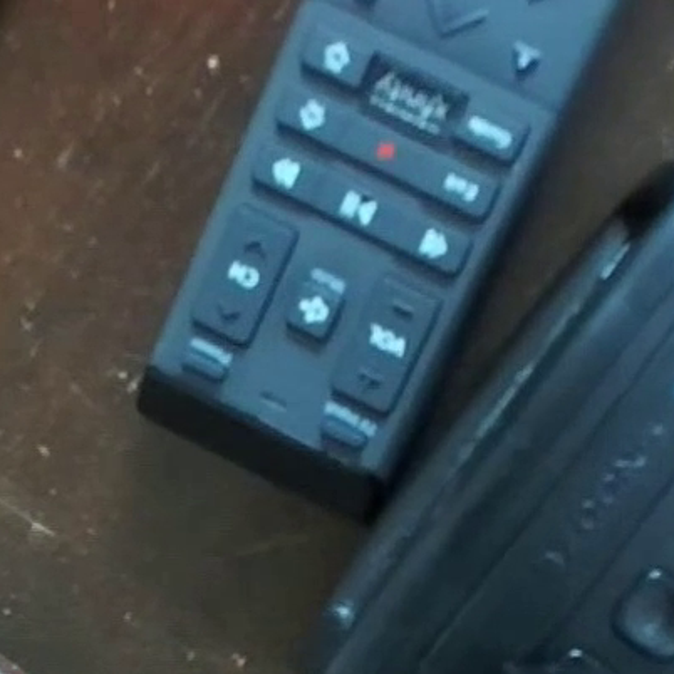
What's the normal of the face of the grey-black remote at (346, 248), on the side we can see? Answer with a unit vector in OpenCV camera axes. (-0.11, -0.05, -0.99)
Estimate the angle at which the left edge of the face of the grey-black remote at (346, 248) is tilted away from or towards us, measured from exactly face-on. 6 degrees away.
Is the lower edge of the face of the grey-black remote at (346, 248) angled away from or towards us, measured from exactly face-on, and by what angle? 7 degrees towards.
